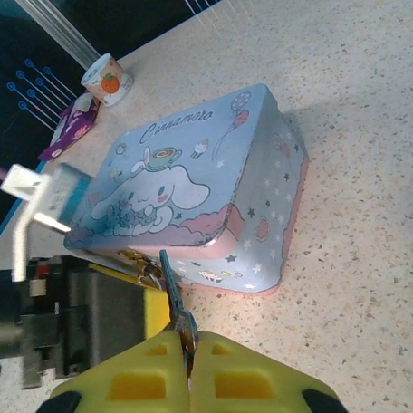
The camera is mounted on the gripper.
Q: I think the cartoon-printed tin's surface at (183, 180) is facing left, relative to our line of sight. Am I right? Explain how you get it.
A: Normal (right, down, forward): (-0.58, -0.53, -0.62)
Result: Yep
